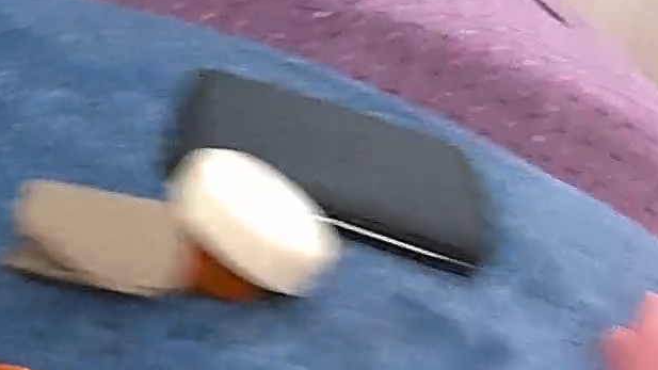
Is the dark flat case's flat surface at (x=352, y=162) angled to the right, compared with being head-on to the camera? yep
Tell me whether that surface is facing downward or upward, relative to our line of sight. upward
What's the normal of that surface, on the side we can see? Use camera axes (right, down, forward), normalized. (0.34, -0.70, -0.62)
